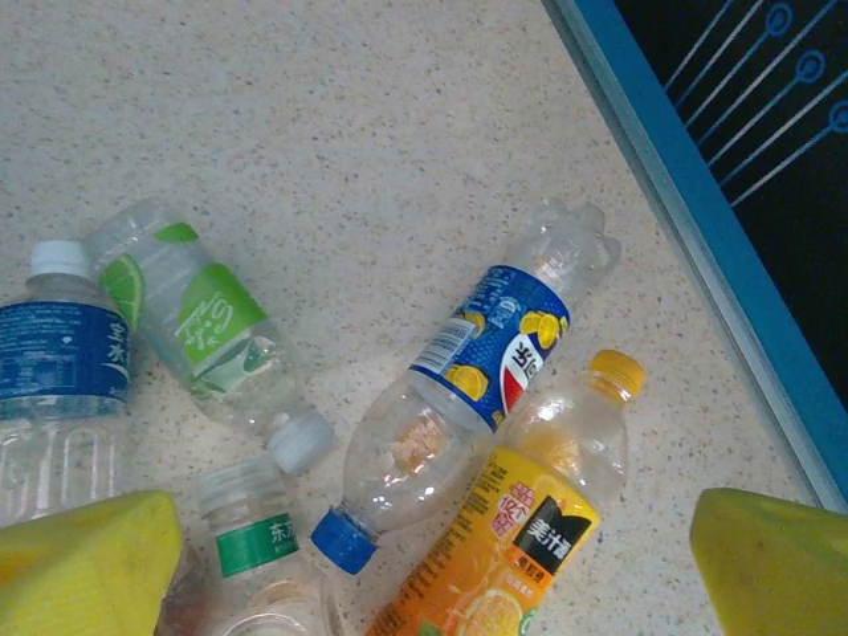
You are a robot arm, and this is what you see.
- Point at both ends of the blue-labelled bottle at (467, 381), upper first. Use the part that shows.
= (600, 210) and (329, 557)
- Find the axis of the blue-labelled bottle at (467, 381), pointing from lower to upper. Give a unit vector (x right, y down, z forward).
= [0.62, -0.74, 0.24]
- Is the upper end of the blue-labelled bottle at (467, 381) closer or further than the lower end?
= Further
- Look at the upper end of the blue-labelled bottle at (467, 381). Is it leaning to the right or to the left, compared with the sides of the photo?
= To the right
